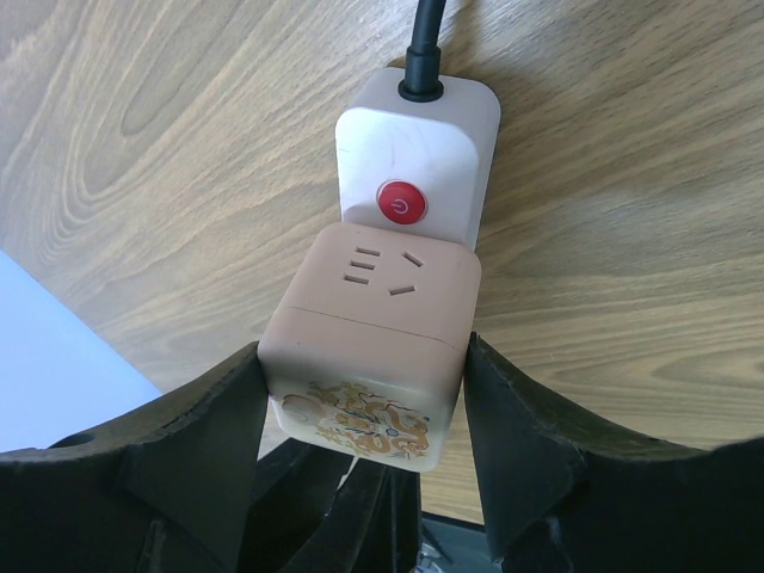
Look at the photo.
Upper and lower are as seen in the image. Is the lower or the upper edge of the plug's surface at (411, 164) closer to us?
upper
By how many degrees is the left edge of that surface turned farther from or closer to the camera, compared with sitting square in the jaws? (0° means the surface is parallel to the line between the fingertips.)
21° farther
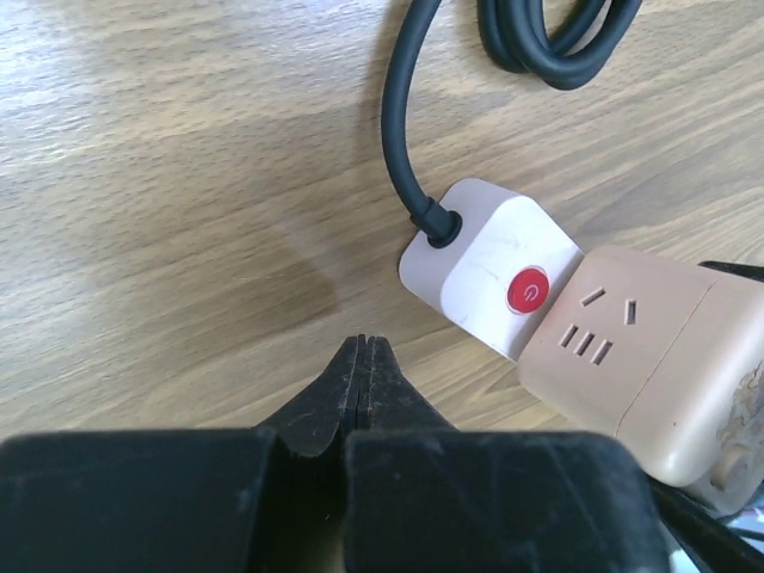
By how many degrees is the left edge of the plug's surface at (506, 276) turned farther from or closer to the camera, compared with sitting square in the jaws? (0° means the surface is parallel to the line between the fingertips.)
20° closer
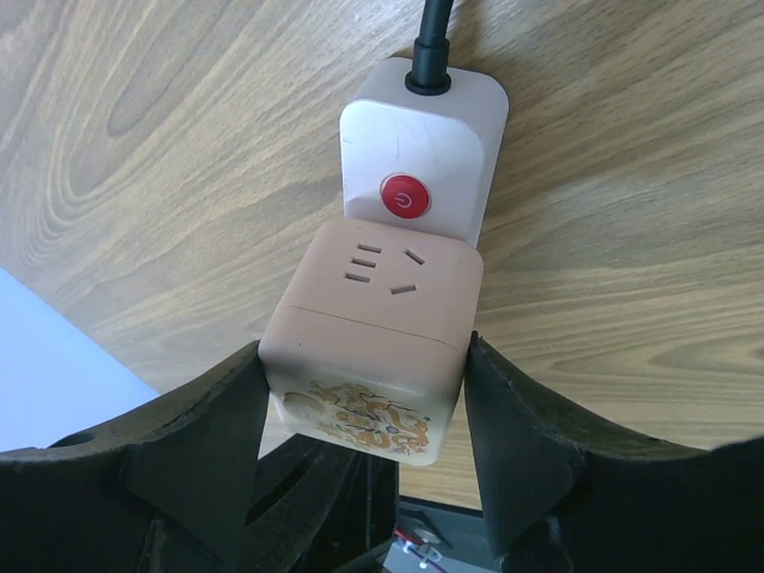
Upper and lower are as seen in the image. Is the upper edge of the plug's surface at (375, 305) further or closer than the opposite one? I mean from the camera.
further
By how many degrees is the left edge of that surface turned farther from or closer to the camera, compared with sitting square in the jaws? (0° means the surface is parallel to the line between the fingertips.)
0°
